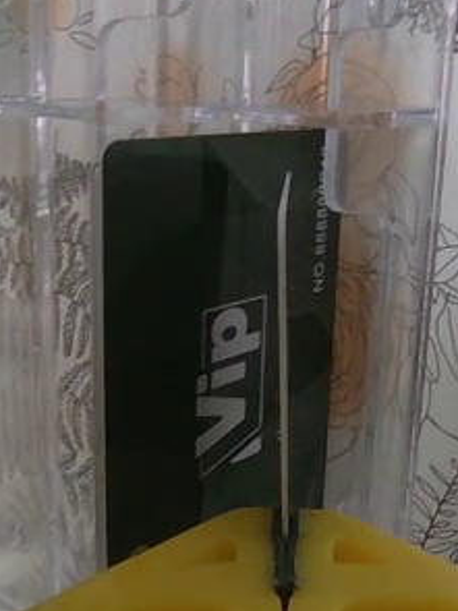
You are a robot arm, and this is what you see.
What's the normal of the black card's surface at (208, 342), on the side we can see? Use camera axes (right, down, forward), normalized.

(0.67, 0.24, -0.70)

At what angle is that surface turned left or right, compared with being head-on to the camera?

right by 43 degrees

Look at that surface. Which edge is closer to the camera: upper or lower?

the upper edge

